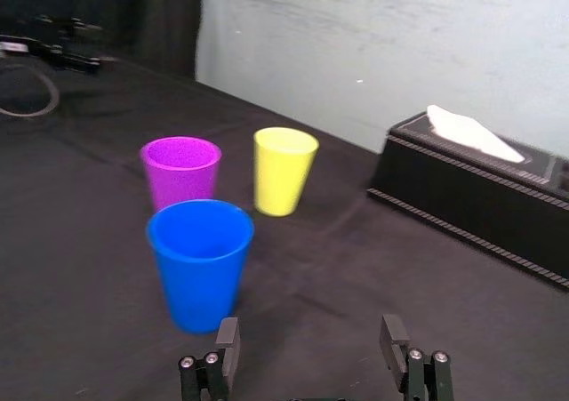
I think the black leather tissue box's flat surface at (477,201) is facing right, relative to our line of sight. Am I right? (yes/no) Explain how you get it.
Normal (right, down, forward): x=-0.62, y=0.34, z=-0.71
Result: no
